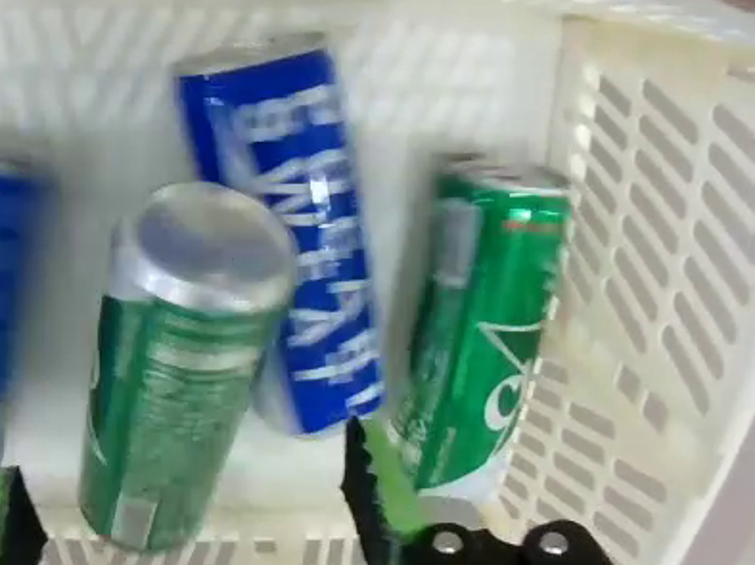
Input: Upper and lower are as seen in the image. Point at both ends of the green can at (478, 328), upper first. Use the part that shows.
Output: (505, 160) and (439, 493)
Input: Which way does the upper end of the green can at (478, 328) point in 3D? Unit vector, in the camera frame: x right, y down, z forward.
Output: (0.12, -0.94, -0.32)
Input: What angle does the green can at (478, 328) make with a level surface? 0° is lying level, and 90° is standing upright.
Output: 3 degrees
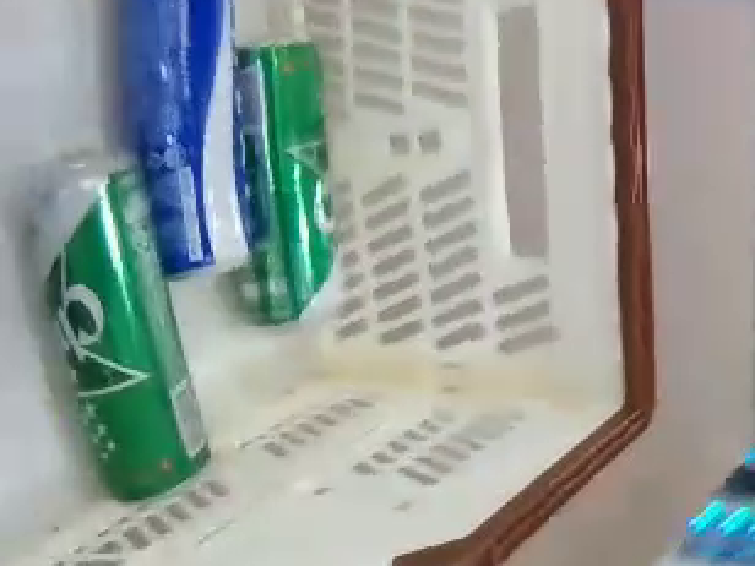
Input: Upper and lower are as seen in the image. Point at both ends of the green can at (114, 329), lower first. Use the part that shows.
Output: (166, 493) and (77, 162)
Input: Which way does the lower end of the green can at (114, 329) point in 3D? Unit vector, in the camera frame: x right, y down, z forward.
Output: (0.16, 0.93, 0.33)
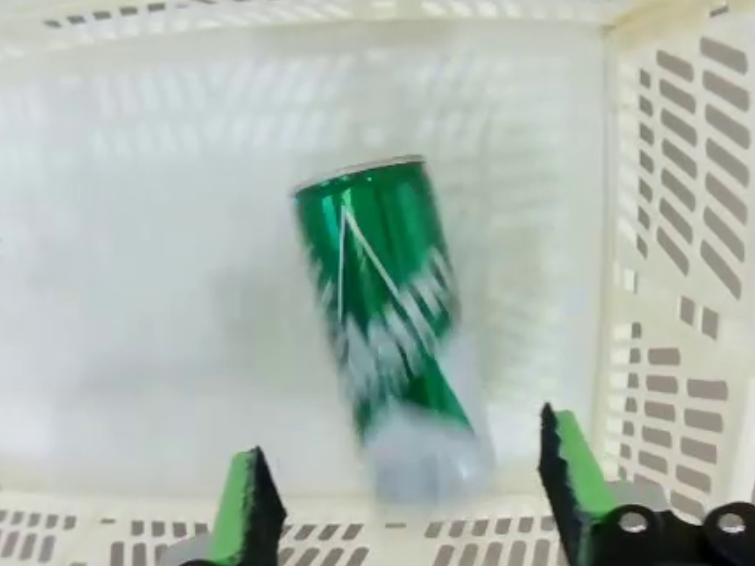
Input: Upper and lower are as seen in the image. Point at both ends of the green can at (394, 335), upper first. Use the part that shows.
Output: (352, 170) and (435, 501)
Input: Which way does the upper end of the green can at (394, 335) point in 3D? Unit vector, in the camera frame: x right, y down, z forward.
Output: (-0.24, -0.96, -0.14)
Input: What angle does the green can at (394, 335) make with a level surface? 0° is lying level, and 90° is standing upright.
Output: 3 degrees
